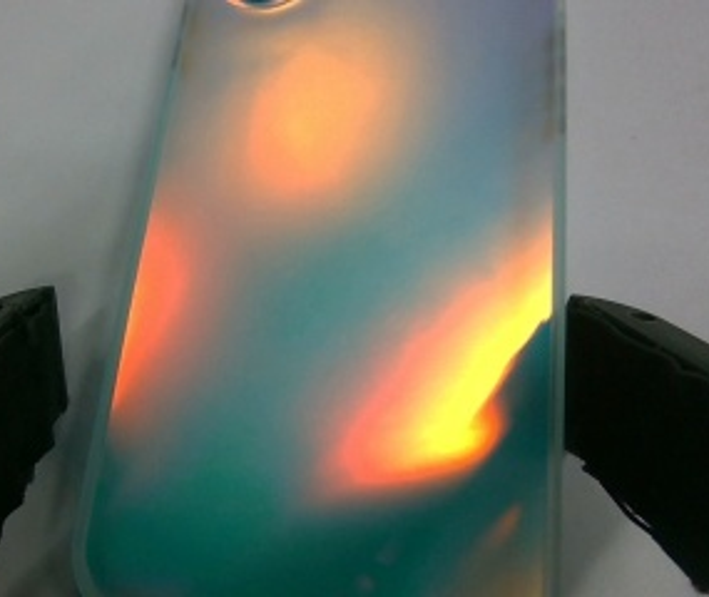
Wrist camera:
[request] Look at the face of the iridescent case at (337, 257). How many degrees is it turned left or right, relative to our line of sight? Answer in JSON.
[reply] {"direction": "right", "degrees": 8}
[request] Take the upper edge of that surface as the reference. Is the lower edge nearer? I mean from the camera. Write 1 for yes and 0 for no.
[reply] 1
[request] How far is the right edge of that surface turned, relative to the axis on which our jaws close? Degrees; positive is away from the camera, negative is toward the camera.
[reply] -1
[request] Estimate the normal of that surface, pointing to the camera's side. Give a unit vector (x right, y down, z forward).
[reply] (0.16, -0.24, -0.96)
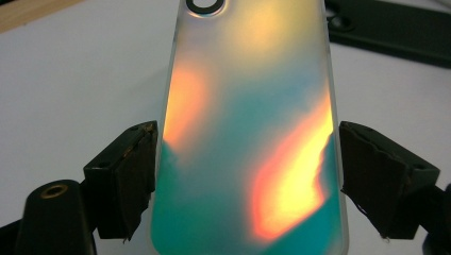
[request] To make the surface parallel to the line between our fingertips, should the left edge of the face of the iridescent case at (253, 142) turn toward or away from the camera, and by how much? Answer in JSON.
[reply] {"turn": "toward", "degrees": 6}
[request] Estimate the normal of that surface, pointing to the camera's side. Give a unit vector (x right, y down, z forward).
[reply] (-0.10, -0.30, -0.95)
